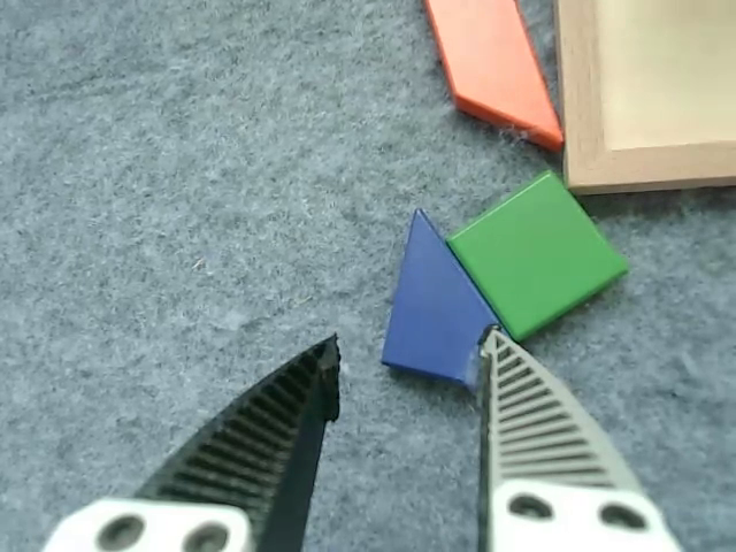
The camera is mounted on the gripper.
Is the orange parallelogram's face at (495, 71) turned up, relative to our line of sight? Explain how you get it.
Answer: Normal (right, down, forward): [-0.20, -0.16, -0.97]
Result: yep
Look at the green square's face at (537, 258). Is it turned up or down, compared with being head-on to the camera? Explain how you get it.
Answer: Normal (right, down, forward): [-0.21, -0.16, -0.96]
Result: up
